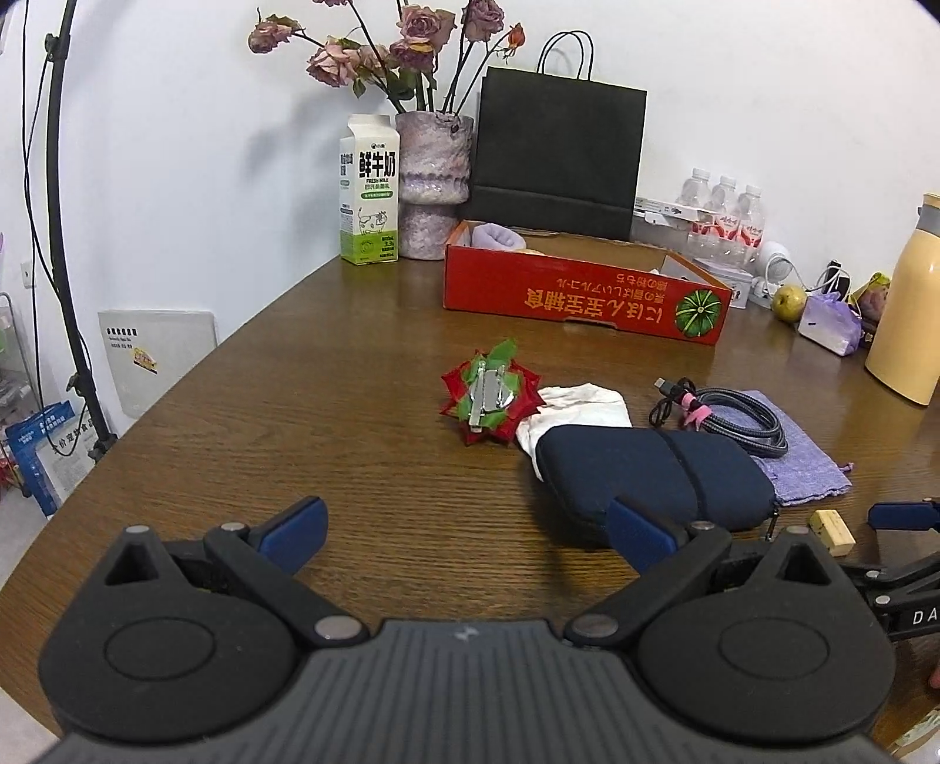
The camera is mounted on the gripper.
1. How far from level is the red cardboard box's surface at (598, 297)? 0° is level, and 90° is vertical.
87 deg
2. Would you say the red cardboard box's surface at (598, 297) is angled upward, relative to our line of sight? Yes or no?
no
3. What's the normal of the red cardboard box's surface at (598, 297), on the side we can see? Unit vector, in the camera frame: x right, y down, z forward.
[-0.08, 0.51, -0.86]
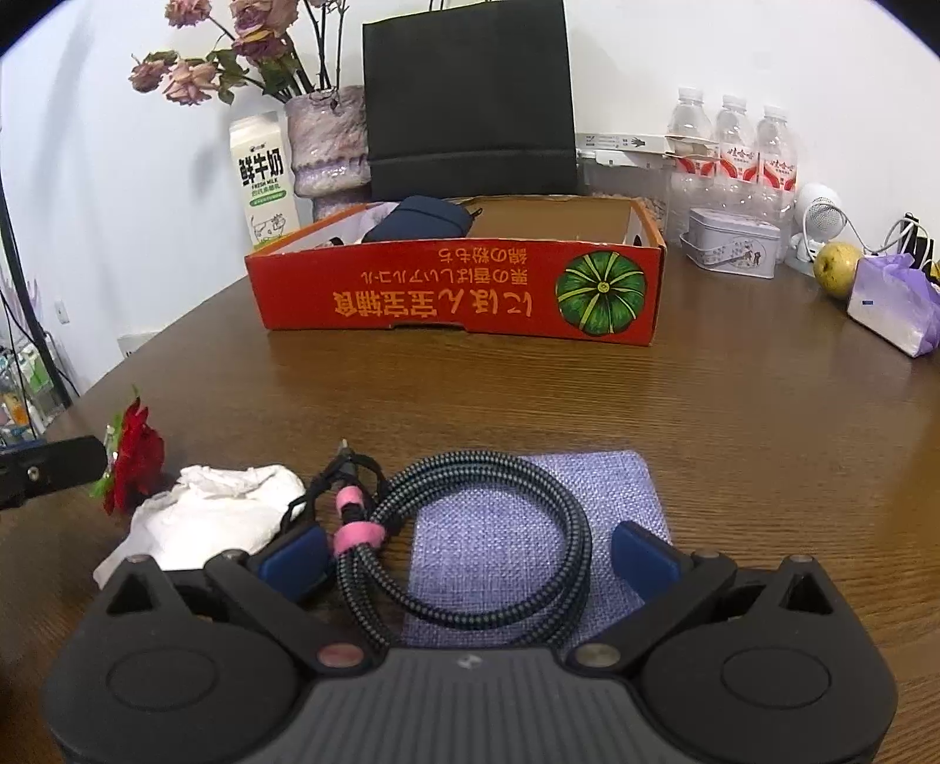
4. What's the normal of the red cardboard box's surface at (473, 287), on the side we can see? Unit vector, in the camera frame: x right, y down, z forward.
[-0.26, 0.56, -0.78]
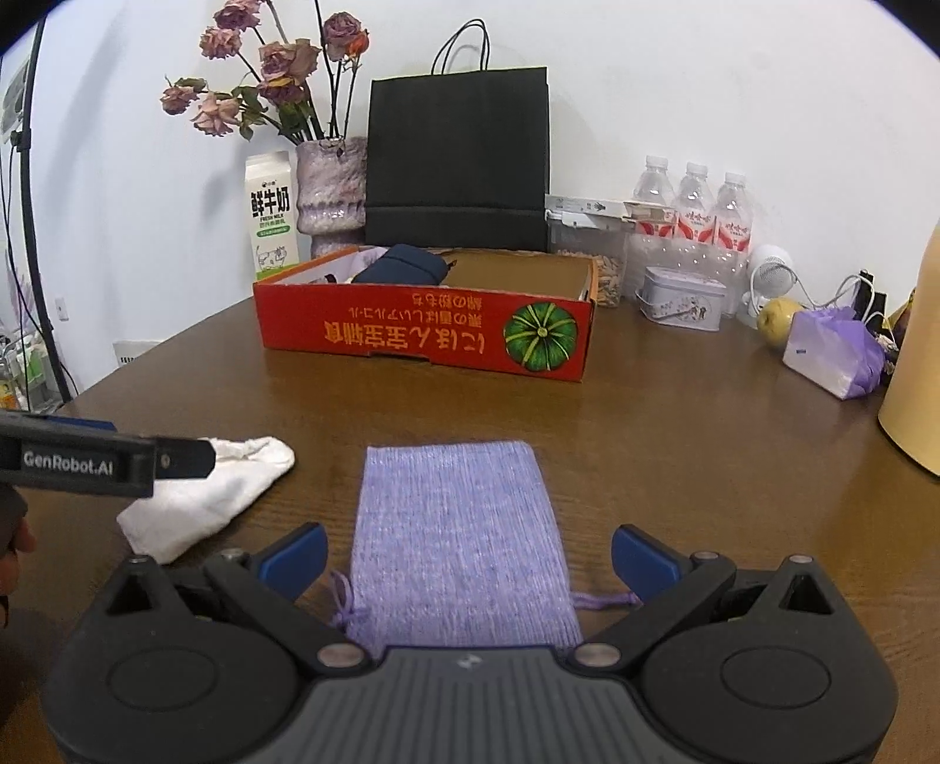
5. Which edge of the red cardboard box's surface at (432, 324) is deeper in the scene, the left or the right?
left
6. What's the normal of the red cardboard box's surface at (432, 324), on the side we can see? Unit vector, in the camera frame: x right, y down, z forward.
[-0.26, 0.46, -0.85]
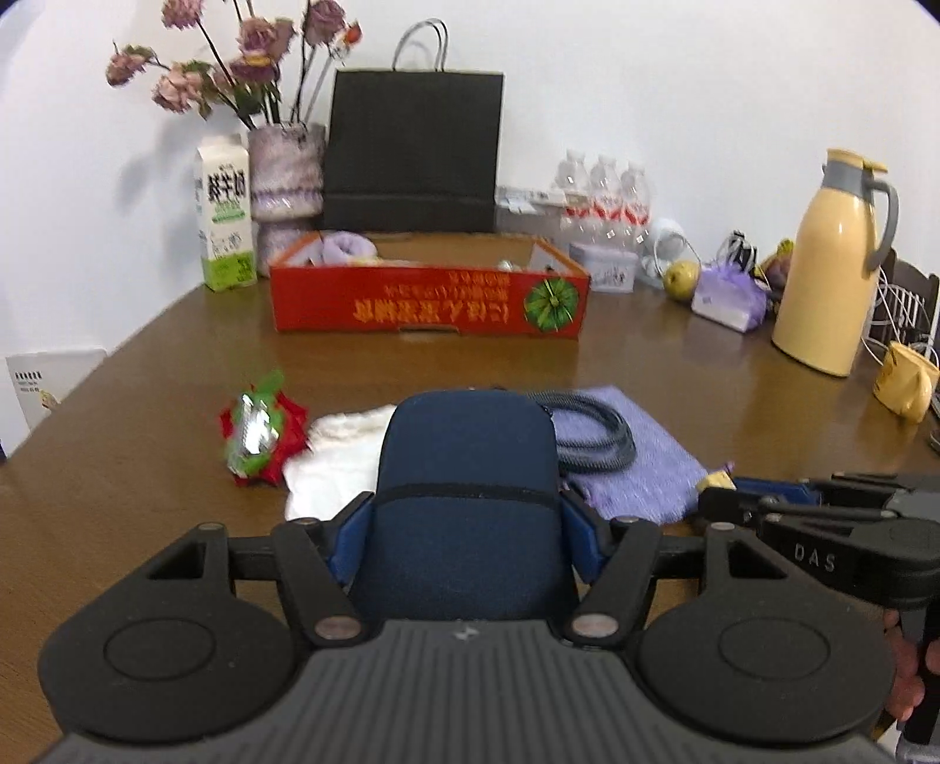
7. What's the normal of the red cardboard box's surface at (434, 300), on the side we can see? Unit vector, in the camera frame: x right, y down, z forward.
[0.11, 0.50, -0.86]
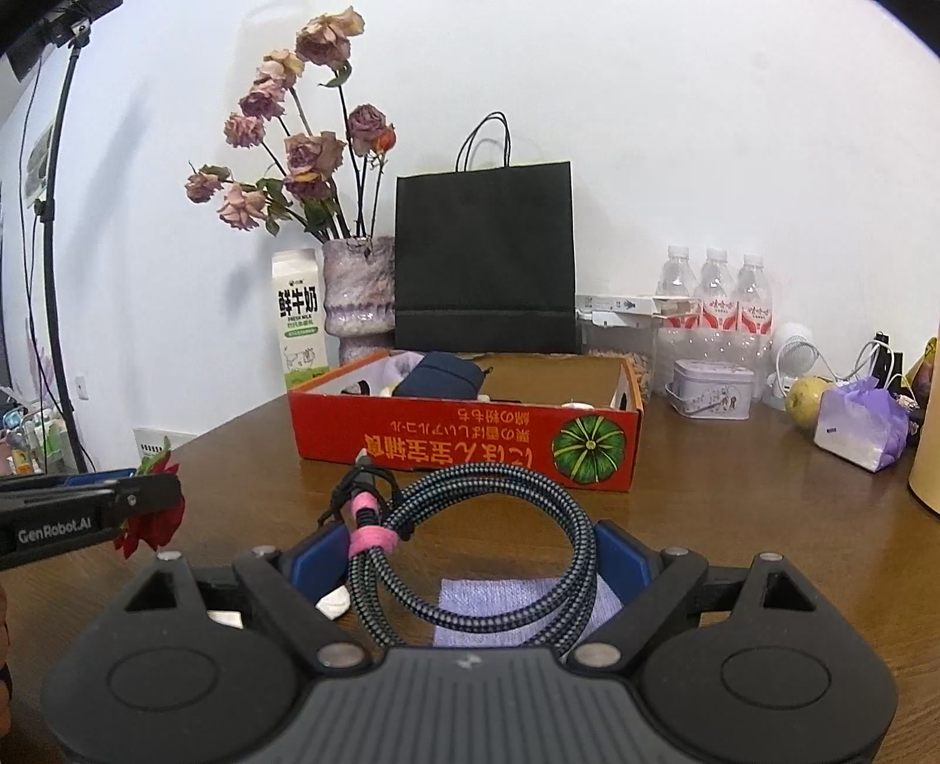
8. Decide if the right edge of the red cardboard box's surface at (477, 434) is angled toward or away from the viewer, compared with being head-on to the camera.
toward
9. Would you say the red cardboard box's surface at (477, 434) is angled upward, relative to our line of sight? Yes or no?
no
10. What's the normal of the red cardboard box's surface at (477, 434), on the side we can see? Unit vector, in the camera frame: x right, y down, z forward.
[-0.28, 0.28, -0.92]
